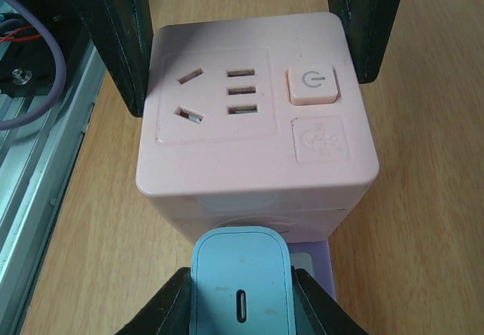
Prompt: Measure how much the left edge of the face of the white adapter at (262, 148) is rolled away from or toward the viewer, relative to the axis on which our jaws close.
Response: away from the viewer by 3°

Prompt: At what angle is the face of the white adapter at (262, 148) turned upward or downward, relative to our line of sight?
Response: upward by 30°

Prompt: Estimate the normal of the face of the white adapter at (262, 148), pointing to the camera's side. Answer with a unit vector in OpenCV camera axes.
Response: (-0.05, -0.44, -0.90)

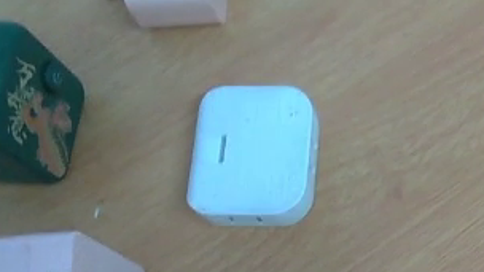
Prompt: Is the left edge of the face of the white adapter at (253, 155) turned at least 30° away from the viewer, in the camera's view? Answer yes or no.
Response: no

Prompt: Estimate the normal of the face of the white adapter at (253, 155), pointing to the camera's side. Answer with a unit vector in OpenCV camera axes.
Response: (-0.31, -0.45, -0.84)

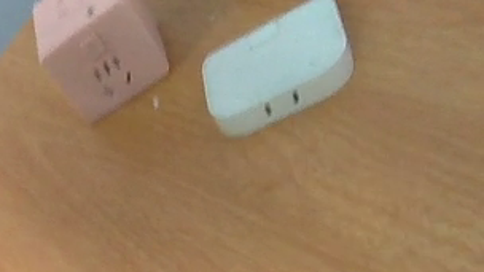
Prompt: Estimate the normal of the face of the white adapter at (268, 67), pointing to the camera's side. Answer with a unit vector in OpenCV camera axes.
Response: (-0.37, -0.64, -0.67)

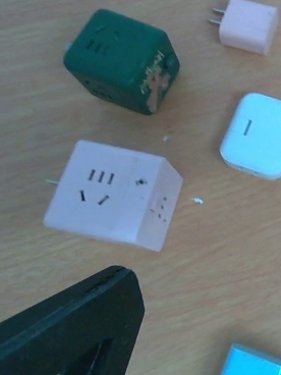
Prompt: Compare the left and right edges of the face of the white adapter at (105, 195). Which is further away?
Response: the left edge

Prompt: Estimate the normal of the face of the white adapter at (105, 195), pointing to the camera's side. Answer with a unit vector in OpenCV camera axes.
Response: (-0.32, -0.25, -0.91)

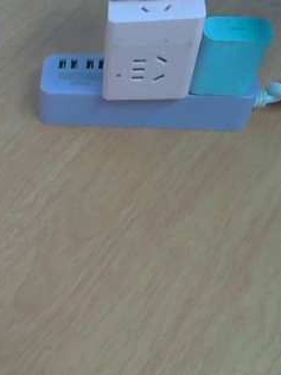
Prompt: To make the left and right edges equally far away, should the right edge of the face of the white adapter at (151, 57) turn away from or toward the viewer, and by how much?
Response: turn it toward the viewer by 8°

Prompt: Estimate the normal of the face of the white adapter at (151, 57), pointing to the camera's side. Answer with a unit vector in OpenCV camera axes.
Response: (0.08, 0.74, -0.67)

